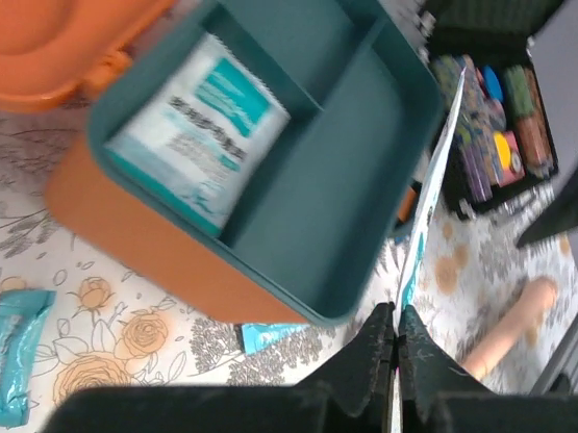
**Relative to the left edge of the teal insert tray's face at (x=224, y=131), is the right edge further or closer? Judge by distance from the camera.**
Further

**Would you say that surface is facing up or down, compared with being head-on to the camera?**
Up

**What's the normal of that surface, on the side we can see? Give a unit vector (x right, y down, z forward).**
[0.59, -0.18, -0.79]

